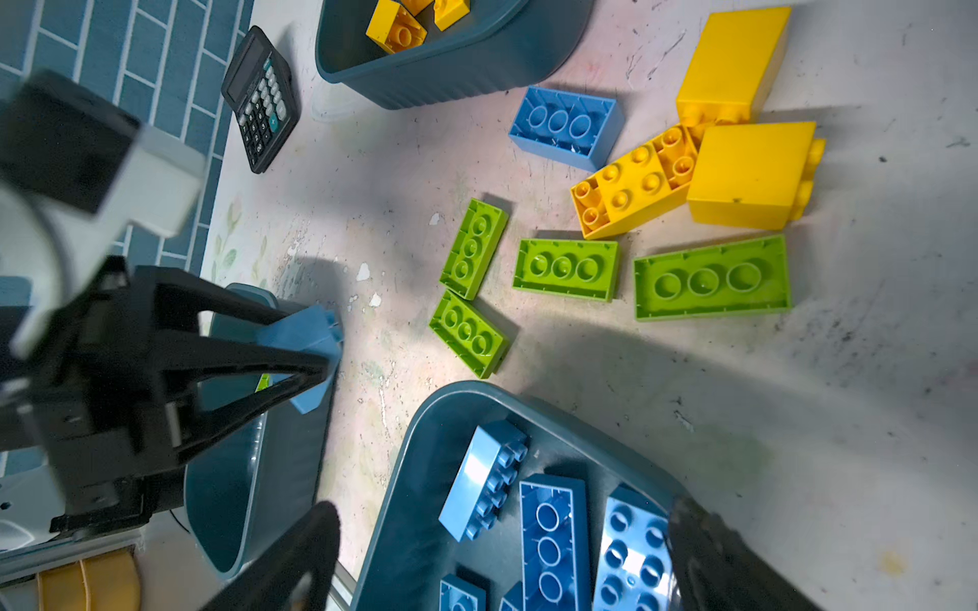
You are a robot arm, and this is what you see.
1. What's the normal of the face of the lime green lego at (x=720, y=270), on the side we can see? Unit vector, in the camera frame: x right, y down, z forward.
x=-0.58, y=-0.10, z=-0.81
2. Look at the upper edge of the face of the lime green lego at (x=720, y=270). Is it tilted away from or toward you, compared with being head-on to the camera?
away from me
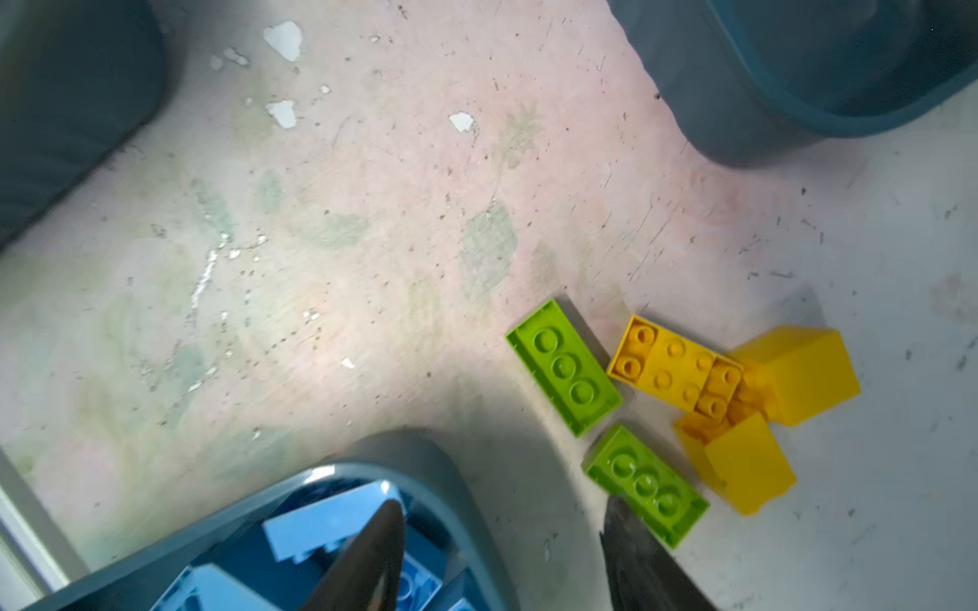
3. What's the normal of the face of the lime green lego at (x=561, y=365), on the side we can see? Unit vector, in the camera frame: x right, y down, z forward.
x=-0.06, y=0.08, z=-0.99
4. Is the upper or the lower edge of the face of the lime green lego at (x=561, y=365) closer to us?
the upper edge
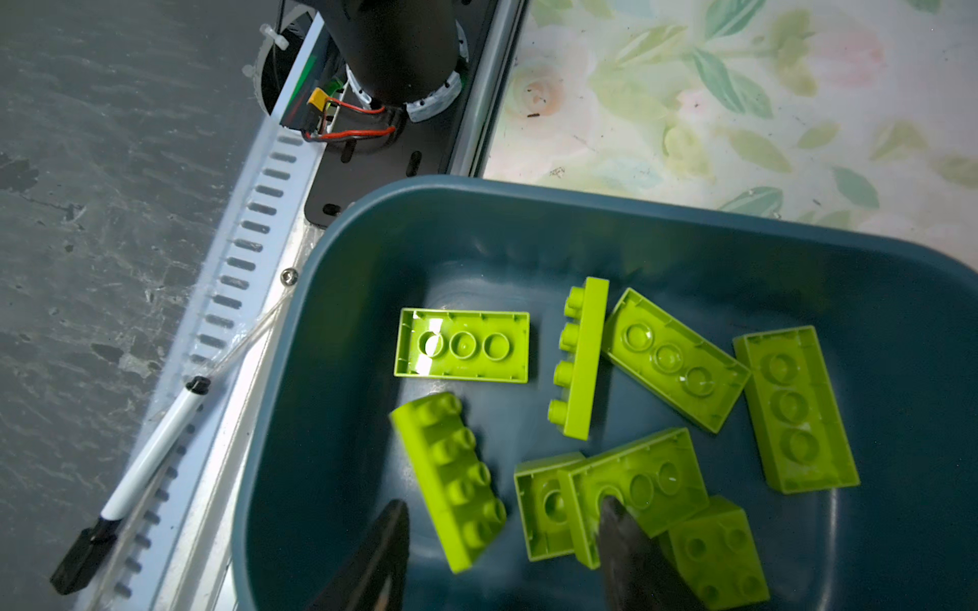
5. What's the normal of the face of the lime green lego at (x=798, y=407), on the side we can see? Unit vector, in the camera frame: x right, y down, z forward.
x=-0.10, y=-0.18, z=-0.98
